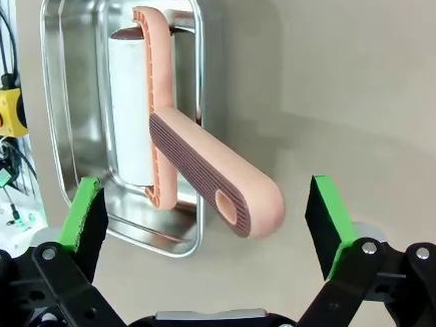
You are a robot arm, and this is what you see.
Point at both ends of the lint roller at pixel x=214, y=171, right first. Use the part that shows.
x=278, y=227 and x=151, y=113
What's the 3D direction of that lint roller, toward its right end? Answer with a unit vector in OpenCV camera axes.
x=0.49, y=0.43, z=-0.76
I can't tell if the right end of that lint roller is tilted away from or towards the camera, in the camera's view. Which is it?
towards
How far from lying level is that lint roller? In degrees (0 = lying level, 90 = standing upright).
36 degrees
